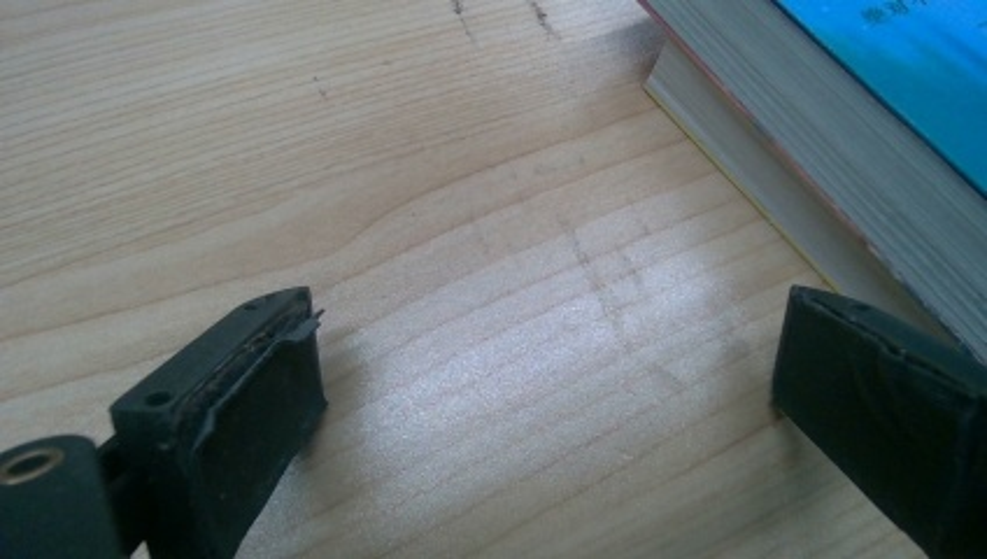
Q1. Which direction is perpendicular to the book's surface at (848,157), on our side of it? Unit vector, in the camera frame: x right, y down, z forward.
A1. (-0.88, 0.40, -0.27)

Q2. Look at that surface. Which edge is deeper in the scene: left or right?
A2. the left edge

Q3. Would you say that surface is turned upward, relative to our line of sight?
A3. no

